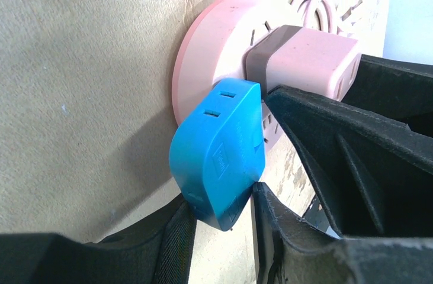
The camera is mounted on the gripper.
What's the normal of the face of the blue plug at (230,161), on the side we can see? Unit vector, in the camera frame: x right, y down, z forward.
x=0.81, y=0.26, z=-0.53
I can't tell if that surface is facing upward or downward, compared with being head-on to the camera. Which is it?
Down.
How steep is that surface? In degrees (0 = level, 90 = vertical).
9 degrees.
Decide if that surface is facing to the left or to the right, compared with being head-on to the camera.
Right.
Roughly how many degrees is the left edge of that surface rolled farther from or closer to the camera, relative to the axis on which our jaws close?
58 degrees closer.
